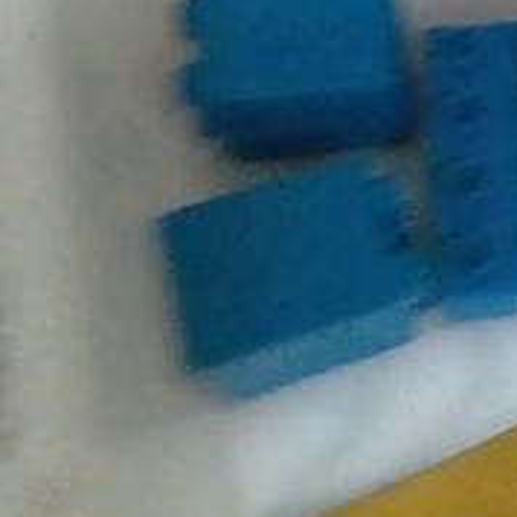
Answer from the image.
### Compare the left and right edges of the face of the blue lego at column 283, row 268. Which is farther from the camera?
left

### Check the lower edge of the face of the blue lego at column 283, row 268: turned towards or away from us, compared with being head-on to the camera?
towards

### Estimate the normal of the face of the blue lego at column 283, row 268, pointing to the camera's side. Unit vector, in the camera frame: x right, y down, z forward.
(-0.20, -0.25, -0.95)

